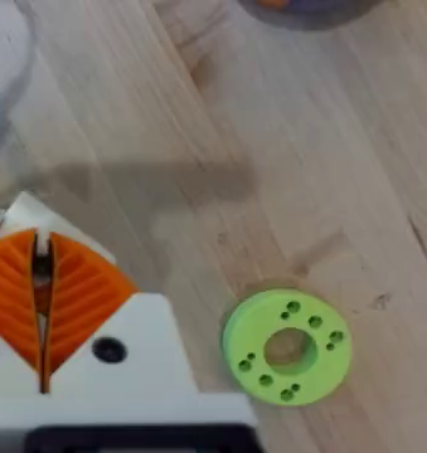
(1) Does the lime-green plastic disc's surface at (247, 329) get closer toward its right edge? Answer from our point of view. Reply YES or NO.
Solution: NO
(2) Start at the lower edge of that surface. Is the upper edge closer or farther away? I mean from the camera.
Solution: closer
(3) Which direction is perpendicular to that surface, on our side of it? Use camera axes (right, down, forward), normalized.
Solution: x=0.24, y=0.16, z=-0.96
